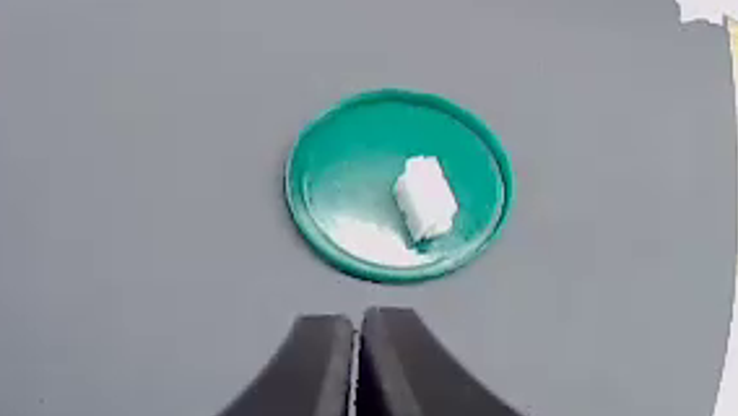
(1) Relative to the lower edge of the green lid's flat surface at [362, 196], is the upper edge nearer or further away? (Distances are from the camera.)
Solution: further away
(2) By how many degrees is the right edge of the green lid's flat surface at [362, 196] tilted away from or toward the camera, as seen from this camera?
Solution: 8° away
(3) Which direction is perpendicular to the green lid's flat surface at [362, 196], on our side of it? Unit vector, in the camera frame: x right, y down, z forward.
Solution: [0.14, -0.44, -0.89]
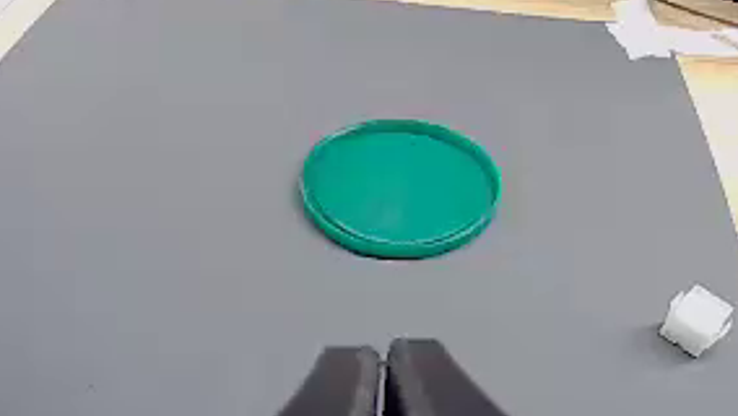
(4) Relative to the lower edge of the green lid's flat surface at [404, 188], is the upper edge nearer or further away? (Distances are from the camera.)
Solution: further away
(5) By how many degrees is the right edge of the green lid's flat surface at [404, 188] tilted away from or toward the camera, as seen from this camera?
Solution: 8° away
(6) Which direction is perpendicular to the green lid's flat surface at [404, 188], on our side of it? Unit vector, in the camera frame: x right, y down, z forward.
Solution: [0.06, -0.71, -0.71]
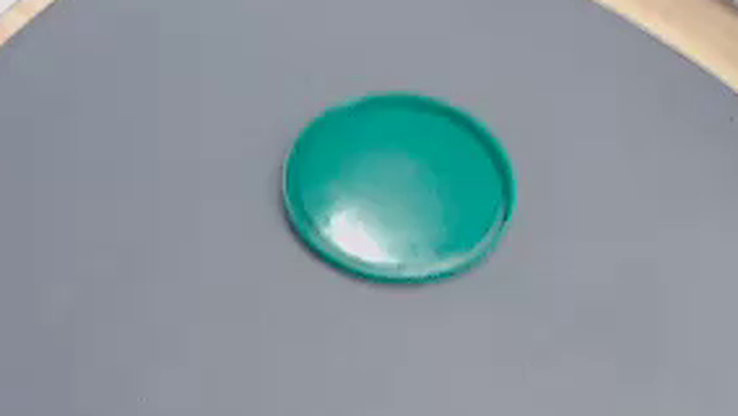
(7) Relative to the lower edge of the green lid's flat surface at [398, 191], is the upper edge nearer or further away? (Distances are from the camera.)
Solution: further away
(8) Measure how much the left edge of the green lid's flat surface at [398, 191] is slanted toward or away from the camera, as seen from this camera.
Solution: 8° toward
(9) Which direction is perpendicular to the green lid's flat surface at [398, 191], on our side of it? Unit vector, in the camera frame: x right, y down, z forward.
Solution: [0.08, -0.53, -0.84]
